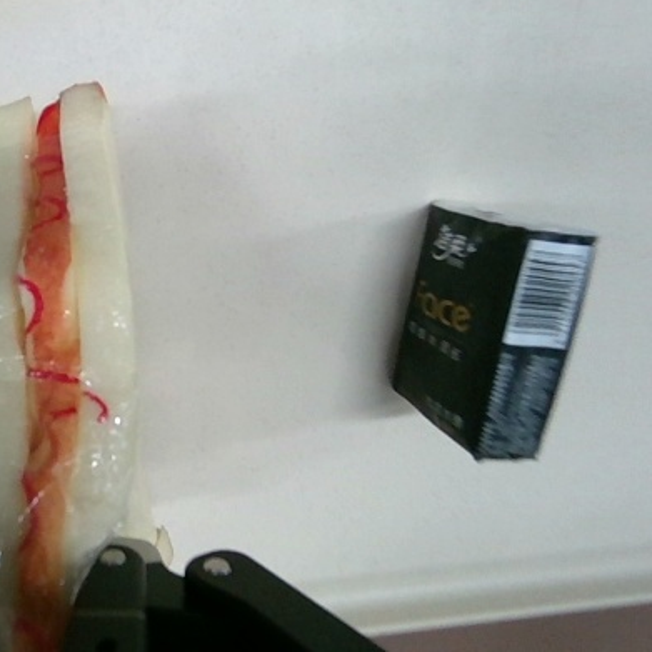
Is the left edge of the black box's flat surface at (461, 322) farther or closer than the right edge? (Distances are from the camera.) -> farther
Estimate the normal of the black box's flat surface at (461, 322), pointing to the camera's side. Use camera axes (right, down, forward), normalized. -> x=-0.88, y=-0.05, z=-0.47
